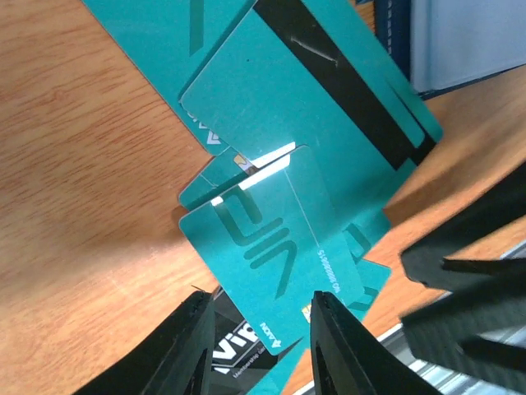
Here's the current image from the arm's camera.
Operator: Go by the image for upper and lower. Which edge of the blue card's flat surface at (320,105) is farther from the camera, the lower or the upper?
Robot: The lower edge
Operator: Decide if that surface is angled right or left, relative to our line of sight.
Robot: Right
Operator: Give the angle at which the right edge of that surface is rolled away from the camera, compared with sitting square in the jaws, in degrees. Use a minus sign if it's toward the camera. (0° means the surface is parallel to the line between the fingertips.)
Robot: 20
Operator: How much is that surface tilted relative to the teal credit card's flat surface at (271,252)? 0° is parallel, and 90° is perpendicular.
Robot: 2 degrees
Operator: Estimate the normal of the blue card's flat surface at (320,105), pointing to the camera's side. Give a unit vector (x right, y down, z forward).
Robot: (0.34, 0.37, -0.87)
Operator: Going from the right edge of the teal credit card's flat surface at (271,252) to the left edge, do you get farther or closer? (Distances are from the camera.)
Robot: Closer
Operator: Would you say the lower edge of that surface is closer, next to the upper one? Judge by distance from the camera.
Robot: No
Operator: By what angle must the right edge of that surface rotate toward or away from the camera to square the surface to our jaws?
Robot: Turn it 22 degrees toward the camera
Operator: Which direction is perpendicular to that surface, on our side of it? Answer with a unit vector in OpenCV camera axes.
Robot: (0.37, 0.34, -0.87)
